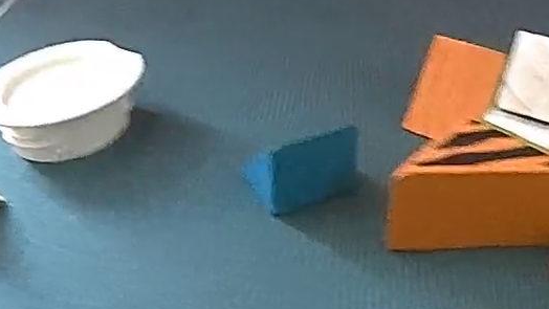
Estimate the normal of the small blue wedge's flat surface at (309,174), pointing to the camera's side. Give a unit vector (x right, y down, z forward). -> x=0.45, y=0.51, z=-0.73
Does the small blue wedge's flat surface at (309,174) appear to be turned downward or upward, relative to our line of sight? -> Down
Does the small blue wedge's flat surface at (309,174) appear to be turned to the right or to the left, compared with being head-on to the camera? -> Right
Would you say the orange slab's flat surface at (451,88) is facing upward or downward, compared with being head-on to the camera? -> Up
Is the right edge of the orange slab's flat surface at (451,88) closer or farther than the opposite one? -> Closer
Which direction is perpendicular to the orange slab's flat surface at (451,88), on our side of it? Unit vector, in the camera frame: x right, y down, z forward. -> x=-0.47, y=-0.24, z=-0.85
